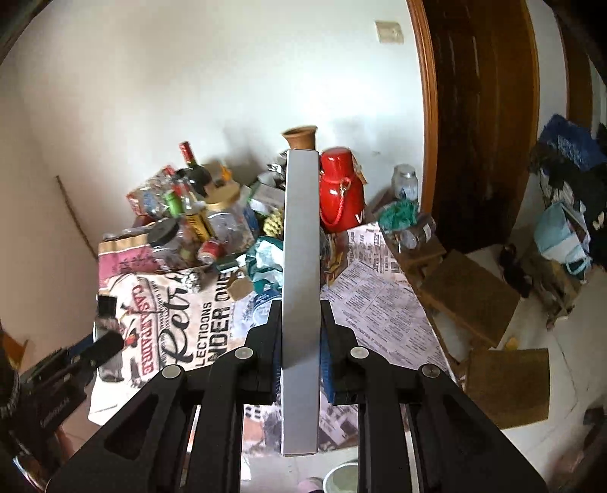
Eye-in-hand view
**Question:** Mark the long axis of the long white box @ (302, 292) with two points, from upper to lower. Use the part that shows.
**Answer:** (304, 126) and (297, 456)

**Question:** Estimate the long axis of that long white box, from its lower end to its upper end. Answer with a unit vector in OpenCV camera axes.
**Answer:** [0.01, -0.96, 0.28]

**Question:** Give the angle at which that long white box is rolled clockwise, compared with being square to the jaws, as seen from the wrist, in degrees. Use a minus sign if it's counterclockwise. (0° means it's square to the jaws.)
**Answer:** 1

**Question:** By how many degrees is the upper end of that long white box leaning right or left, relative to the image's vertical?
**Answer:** Right by 1°

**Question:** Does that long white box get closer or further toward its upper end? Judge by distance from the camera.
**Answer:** Further

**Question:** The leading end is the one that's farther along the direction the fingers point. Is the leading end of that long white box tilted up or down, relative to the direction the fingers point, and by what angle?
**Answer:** Up by 60°

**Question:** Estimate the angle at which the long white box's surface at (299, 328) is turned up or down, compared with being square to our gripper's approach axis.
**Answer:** Up by 28°

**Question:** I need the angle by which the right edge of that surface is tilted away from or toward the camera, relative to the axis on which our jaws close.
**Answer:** Away from the camera by 3°

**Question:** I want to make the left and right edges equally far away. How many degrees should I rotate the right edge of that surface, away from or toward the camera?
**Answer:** Turn it toward the camera by 4°

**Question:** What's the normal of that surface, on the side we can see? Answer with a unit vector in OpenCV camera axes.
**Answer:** [0.08, -0.25, -0.96]

